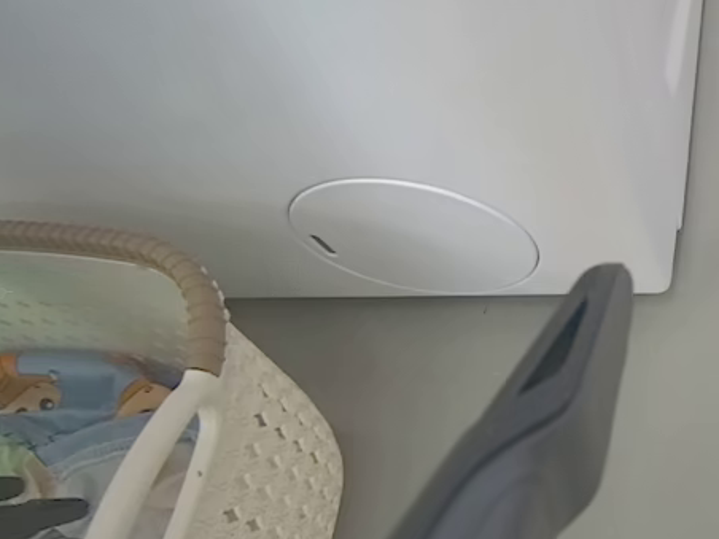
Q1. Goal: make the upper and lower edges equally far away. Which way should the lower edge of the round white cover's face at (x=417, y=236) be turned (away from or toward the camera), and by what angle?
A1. turn it 63° toward the camera

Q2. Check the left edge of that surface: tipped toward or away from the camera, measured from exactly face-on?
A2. away

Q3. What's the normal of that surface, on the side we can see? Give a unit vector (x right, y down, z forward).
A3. x=-0.24, y=0.89, z=-0.39

